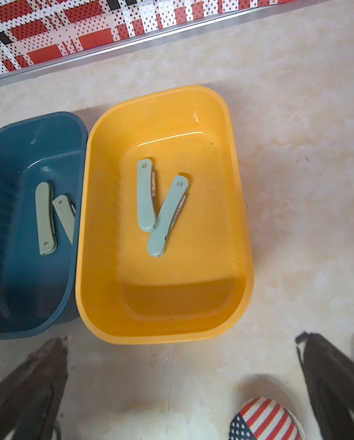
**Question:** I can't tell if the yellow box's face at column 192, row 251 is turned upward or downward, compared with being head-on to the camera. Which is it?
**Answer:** up

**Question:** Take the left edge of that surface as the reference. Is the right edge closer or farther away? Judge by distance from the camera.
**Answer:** closer

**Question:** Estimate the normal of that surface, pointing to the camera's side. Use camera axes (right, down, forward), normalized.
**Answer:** (-0.23, -0.32, -0.92)

